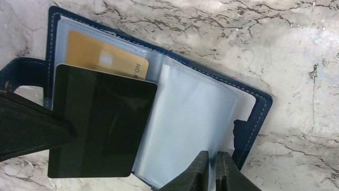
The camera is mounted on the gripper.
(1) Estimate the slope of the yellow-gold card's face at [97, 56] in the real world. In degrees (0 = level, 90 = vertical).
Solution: 12 degrees.
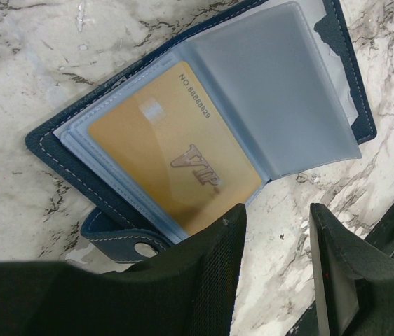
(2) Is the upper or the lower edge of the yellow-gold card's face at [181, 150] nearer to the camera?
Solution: Upper.
